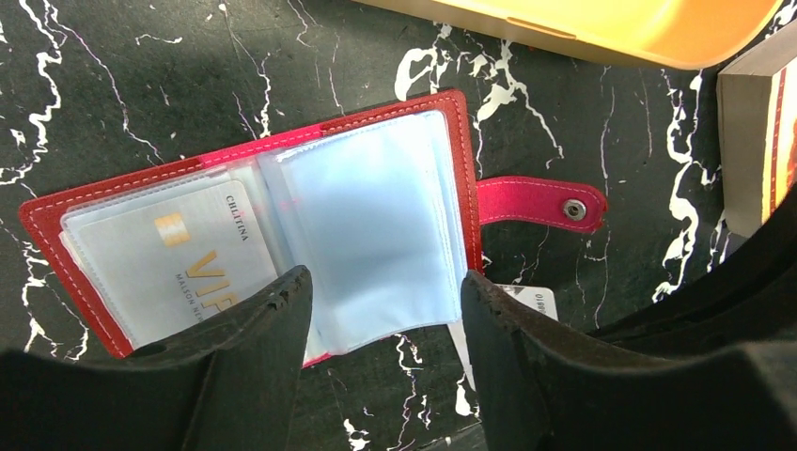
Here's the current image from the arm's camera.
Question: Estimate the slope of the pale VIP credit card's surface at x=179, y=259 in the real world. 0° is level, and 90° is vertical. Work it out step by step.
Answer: Normal (right, down, forward): (0.32, 0.37, -0.87)
Up: (0.32, 0.38, -0.87)
Result: 0 deg.

